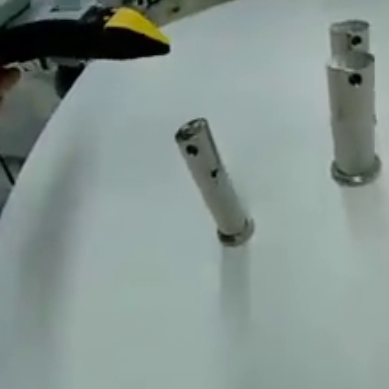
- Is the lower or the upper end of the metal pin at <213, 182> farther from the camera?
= The lower end
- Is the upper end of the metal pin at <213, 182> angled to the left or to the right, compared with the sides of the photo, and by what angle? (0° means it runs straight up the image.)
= 25 degrees to the left
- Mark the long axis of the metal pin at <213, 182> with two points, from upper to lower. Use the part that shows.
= <187, 122> and <243, 243>
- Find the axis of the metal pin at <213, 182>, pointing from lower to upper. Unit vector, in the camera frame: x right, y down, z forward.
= (-0.39, -0.66, -0.63)
